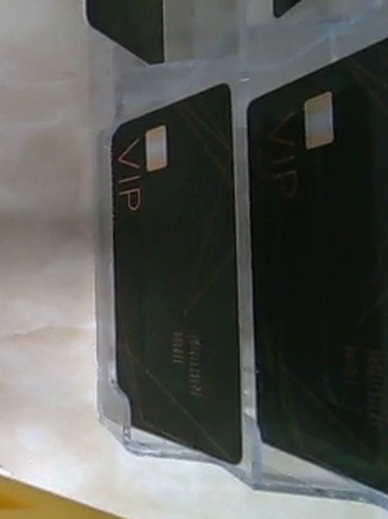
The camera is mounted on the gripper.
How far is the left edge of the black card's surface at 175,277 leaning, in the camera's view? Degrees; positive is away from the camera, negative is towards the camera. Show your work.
Normal (right, down, forward): (-0.75, -0.03, -0.66)
Result: 50
